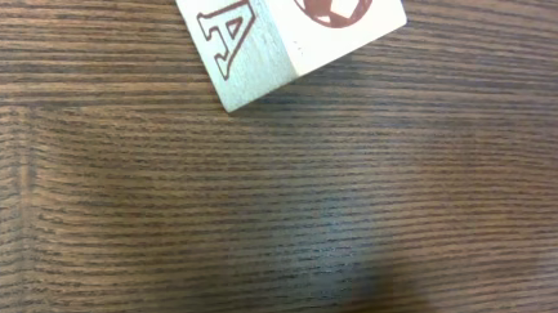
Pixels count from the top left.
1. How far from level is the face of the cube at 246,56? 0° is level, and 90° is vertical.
89°
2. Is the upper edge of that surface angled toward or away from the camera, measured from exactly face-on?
toward
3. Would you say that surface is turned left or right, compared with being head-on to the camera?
left
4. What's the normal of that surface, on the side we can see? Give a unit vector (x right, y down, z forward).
[-0.72, 0.40, -0.57]
